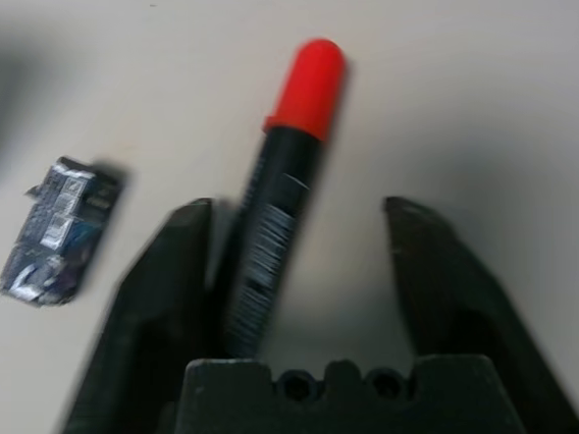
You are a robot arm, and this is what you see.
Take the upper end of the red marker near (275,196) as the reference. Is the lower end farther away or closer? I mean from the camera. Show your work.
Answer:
Ends: lower (222,353); upper (328,40)
Axis, upper to lower (right, down, forward): (-0.31, 0.94, -0.17)
Result: closer
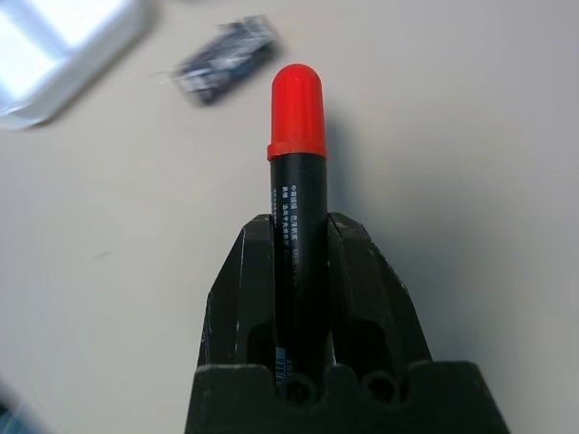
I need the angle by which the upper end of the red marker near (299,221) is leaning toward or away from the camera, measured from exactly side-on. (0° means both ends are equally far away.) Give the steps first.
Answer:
Ends: upper (293,64); lower (305,382)
Axis, lower to upper (right, down, forward): (-0.03, -1.00, 0.09)
Result: 5° away
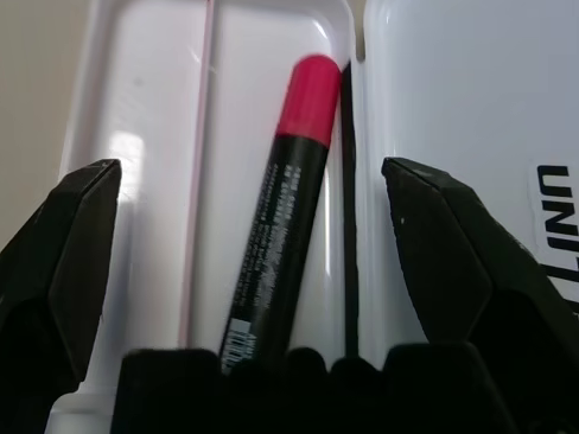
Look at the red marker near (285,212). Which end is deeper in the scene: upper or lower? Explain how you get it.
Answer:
Ends: lower (246,378); upper (320,55)
Axis, upper to lower (right, down, forward): (-0.22, 0.94, -0.26)
Result: upper
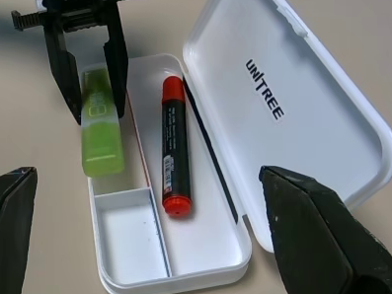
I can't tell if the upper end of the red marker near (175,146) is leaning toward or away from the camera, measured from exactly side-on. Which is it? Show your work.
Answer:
Ends: upper (172,76); lower (177,216)
Axis, lower to upper (right, down, forward): (-0.06, -0.75, 0.66)
Result: away
